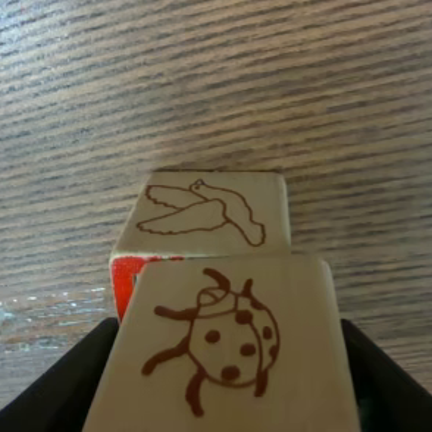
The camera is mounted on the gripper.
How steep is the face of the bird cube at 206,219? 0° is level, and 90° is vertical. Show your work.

Normal (right, down, forward): (-0.01, -0.80, -0.60)
Up: (-0.10, 0.52, -0.85)
Result: 85 deg

